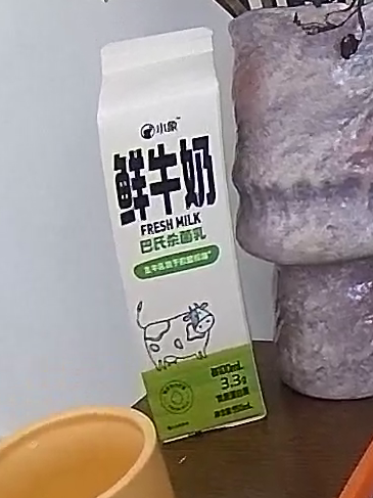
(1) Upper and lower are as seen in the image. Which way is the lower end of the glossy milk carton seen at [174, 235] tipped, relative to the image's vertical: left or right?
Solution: right
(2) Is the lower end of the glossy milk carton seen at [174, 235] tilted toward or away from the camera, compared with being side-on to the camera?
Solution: away
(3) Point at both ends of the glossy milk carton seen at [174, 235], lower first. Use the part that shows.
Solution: [217, 433] and [154, 35]
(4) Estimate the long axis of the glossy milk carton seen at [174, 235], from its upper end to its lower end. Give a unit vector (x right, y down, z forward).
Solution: x=0.20, y=0.96, z=0.18
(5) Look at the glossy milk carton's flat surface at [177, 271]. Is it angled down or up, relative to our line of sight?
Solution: down
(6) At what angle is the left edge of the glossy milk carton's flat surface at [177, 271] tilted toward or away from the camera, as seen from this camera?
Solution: 0 degrees
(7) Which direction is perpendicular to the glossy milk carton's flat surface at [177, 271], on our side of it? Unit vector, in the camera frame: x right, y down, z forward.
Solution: x=0.00, y=0.21, z=-0.98
